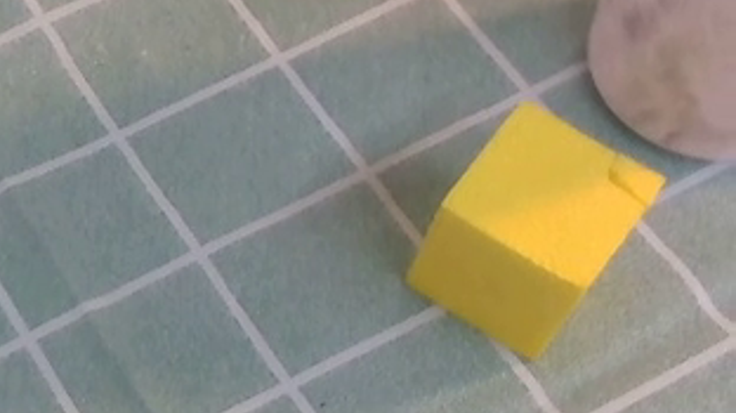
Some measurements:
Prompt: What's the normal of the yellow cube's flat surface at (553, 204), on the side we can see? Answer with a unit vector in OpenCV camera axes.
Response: [0.20, -0.52, -0.83]

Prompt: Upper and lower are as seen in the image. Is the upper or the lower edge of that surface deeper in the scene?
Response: The upper edge.

